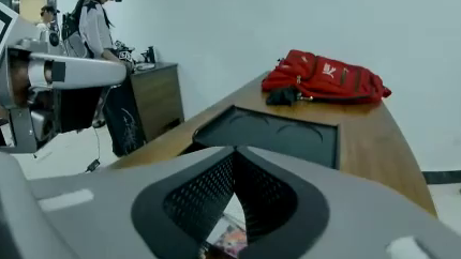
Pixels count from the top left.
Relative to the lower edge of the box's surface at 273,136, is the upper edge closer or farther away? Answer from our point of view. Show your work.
Normal (right, down, forward): x=-0.11, y=-0.81, z=-0.58
Result: Farther away.
